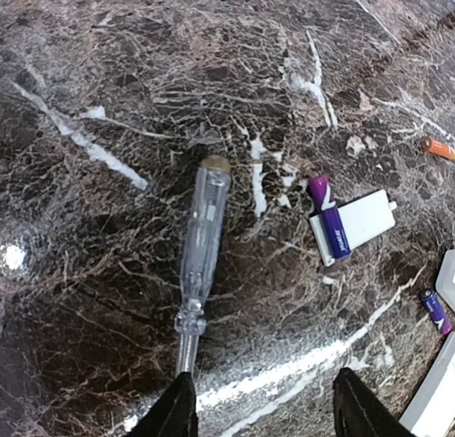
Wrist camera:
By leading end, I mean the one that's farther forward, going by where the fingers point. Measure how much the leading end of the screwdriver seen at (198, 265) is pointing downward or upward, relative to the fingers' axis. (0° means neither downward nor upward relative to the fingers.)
61 degrees upward.

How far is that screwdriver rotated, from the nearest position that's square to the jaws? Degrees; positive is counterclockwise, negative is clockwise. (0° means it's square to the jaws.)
-12

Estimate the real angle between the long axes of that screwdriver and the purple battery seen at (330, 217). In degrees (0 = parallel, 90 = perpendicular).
29 degrees.

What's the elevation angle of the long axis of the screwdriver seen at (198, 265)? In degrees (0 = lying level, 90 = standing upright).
6 degrees.

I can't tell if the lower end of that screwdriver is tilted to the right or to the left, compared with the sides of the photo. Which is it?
To the left.

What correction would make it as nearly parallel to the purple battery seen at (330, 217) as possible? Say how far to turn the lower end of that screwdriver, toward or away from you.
Turn it 1 degree away from me.

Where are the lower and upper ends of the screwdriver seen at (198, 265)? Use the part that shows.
(183, 376) and (217, 155)

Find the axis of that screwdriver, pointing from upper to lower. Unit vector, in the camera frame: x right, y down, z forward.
x=-0.17, y=0.98, z=-0.07

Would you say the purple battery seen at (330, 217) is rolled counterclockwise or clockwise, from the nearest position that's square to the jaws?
Counterclockwise.

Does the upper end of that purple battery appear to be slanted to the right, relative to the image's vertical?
No.

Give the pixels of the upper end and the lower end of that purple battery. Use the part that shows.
(316, 177) and (342, 257)

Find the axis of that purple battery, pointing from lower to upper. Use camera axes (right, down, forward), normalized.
x=-0.33, y=-0.95, z=0.00

